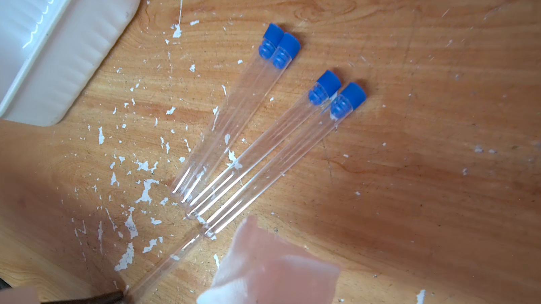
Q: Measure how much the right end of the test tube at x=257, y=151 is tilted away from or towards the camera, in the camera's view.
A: towards by 7°
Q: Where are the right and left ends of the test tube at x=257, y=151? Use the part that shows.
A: x=338, y=78 and x=188, y=214
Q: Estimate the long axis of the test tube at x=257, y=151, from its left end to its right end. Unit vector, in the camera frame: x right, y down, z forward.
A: [0.77, -0.63, -0.06]
